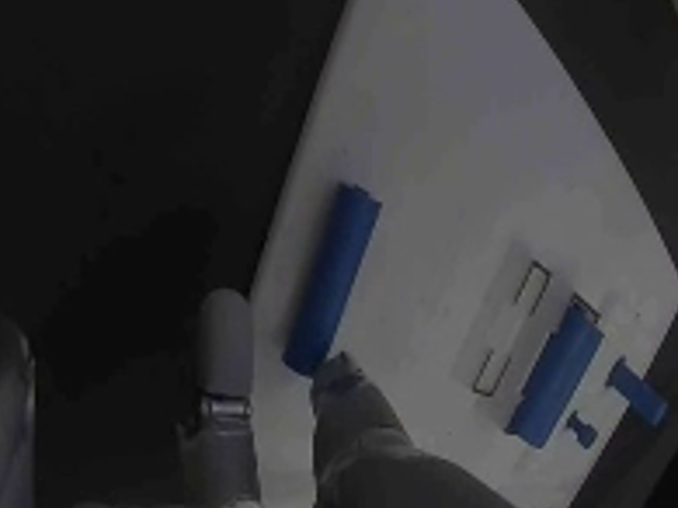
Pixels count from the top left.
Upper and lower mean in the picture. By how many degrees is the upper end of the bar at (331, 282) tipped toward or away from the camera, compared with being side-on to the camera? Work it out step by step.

Ends: upper (363, 190); lower (299, 373)
Axis, lower to upper (right, down, forward): [0.40, -0.91, -0.07]
Result: Toward the camera by 7 deg.

